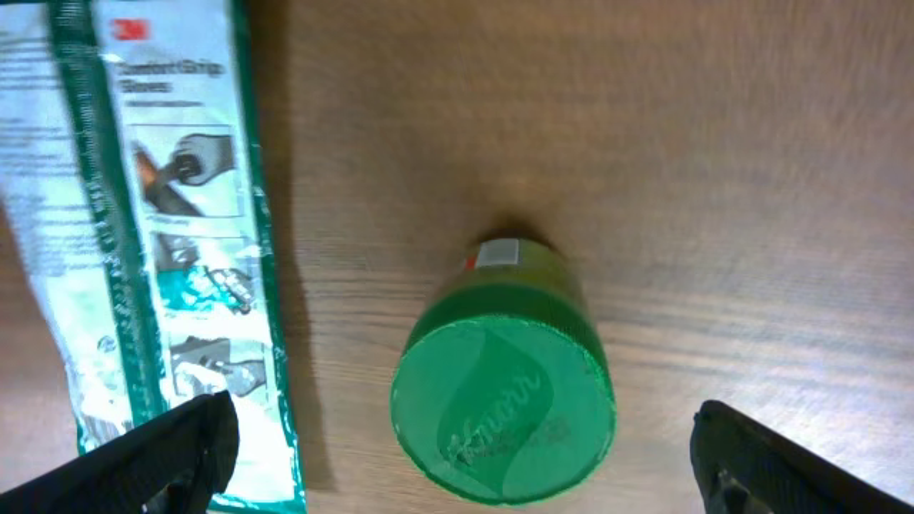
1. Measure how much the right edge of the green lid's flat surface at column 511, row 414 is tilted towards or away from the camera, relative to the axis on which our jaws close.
9 deg towards.
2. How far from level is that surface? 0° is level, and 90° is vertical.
4 deg.
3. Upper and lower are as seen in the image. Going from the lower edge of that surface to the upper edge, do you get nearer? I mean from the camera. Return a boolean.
True
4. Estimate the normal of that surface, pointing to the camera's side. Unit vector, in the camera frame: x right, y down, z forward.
x=-0.16, y=0.21, z=-0.96
